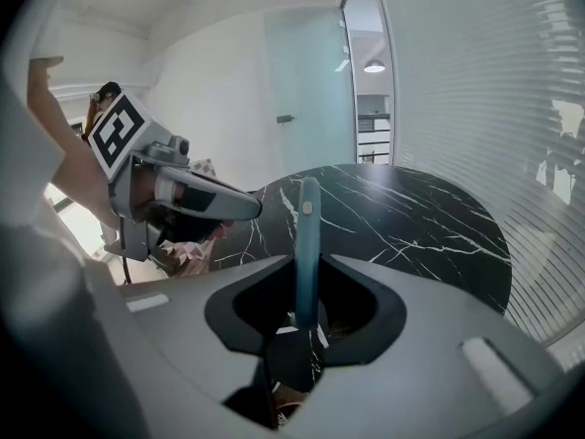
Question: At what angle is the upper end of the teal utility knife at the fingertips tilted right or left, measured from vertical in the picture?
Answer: 2° right

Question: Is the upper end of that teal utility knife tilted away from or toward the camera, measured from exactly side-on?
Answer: away from the camera

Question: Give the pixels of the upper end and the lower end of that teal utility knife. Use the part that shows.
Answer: (309, 177) and (305, 329)

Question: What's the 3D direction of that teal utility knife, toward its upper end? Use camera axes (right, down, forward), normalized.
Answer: x=0.08, y=-0.94, z=0.33

